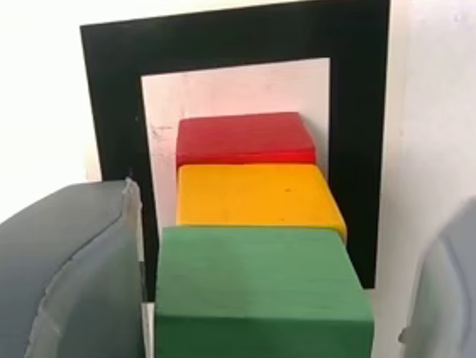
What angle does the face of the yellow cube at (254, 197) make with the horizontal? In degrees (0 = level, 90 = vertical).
89°
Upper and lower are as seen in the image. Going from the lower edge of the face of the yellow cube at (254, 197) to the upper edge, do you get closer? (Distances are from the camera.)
no
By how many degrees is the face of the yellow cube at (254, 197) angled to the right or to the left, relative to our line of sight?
left by 1°
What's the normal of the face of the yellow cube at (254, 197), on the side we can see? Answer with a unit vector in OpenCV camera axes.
[-0.02, -0.92, -0.39]
